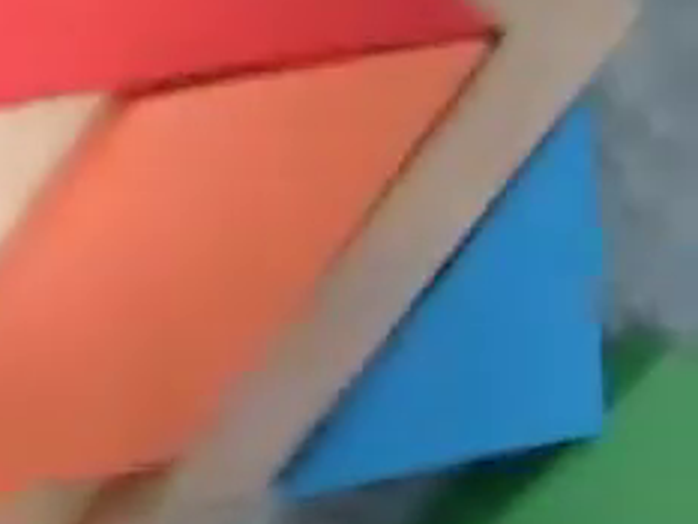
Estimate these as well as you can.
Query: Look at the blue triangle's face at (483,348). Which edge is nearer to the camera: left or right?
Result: left
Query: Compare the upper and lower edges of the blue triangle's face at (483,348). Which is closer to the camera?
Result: upper
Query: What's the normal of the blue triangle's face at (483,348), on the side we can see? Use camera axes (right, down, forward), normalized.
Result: [0.46, 0.19, -0.87]
